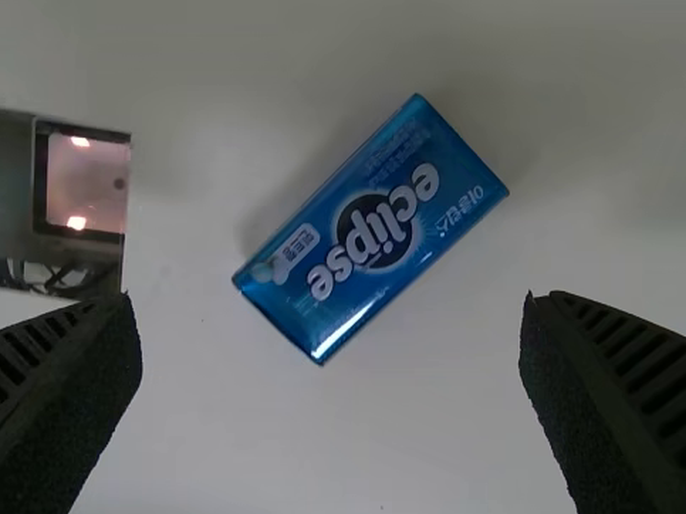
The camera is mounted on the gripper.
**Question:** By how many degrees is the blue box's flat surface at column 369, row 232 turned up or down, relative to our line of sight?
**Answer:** down by 8°

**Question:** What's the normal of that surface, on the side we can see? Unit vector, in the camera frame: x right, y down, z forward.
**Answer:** (-0.07, 0.18, -0.98)

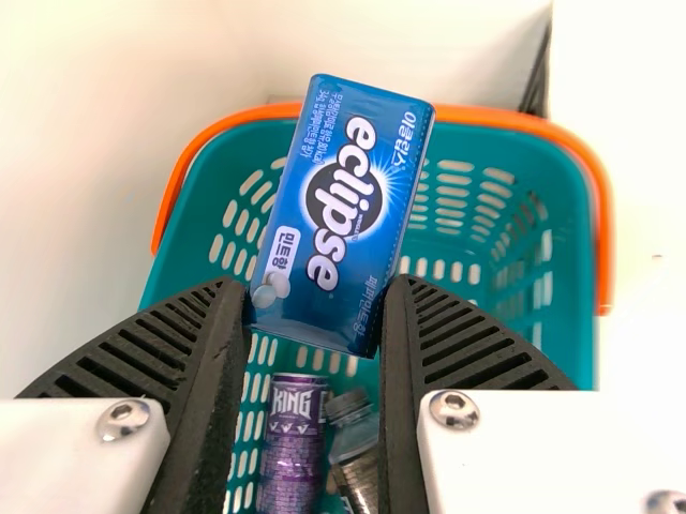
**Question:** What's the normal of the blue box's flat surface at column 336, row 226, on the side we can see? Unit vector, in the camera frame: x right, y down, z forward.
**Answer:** (0.02, -0.04, -1.00)

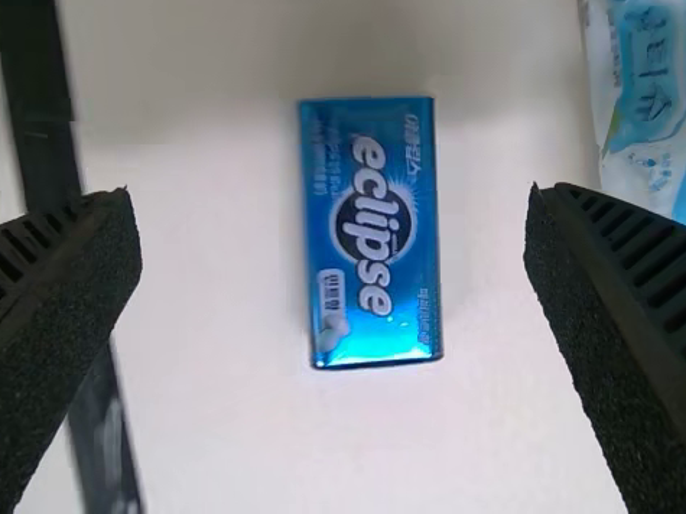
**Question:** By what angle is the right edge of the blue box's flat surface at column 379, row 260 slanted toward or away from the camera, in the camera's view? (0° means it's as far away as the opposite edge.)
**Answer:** away by 5°

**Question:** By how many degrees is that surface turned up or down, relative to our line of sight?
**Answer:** down by 12°

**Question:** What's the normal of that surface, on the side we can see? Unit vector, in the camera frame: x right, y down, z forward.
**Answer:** (0.02, 0.20, -0.98)

